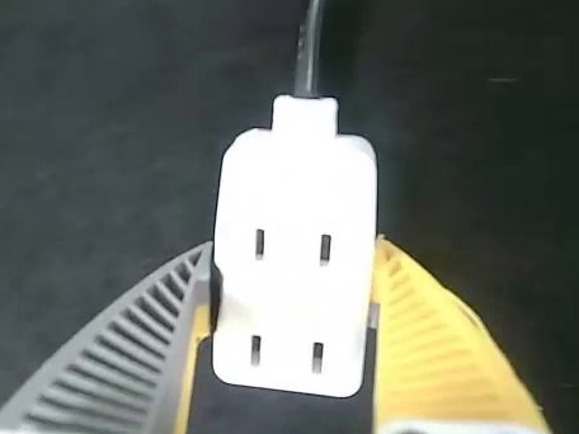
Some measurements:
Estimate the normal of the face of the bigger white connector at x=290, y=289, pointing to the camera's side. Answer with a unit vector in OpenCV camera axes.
[-0.09, 0.27, -0.96]
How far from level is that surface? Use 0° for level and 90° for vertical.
4 degrees
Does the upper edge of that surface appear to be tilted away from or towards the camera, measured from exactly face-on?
towards
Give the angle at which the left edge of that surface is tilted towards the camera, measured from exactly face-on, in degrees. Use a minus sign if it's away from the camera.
-6
